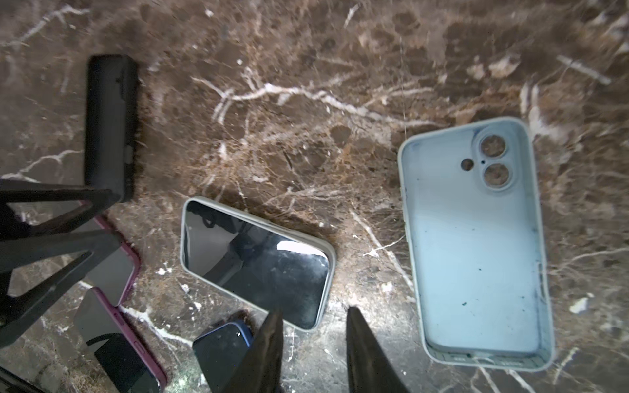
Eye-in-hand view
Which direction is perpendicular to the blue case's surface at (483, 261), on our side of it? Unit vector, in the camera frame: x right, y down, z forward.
[-0.32, 0.08, -0.94]
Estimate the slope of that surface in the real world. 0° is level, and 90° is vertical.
1 deg
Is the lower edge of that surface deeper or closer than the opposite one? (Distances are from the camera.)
deeper
